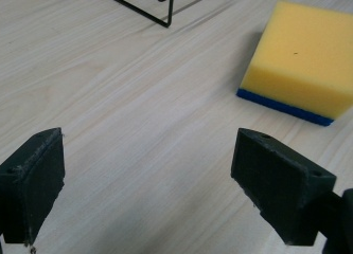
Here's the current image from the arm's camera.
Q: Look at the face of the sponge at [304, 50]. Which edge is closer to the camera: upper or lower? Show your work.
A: Normal (right, down, forward): [0.14, -0.58, -0.80]
Result: Lower.
